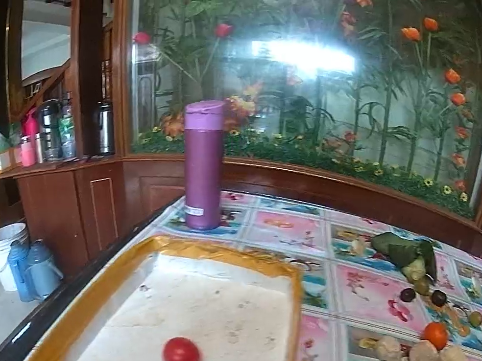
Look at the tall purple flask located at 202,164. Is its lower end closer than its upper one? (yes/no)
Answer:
No.
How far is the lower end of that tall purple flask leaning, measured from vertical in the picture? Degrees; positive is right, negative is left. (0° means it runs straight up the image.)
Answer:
0
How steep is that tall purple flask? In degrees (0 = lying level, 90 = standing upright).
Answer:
89 degrees.
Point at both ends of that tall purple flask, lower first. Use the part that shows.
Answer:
202,229 and 203,100
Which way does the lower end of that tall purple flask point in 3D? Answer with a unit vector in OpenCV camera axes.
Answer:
[-0.06, 0.98, 0.21]
